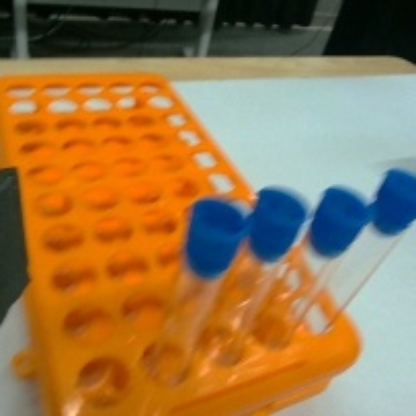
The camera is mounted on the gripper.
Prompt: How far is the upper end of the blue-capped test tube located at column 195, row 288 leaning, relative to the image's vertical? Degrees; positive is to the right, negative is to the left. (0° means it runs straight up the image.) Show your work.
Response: Ends: upper column 227, row 201; lower column 161, row 384
Result: 20

